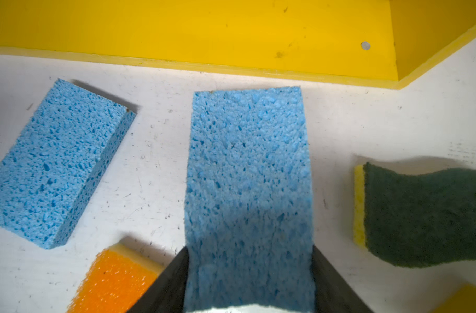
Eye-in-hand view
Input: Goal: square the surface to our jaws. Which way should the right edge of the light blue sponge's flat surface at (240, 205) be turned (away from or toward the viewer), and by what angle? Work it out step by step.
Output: Normal (right, down, forward): x=-0.10, y=-0.35, z=-0.93
Line between the fingertips: x=1.00, y=0.00, z=-0.06
Result: Turn it away from the viewer by 3°.
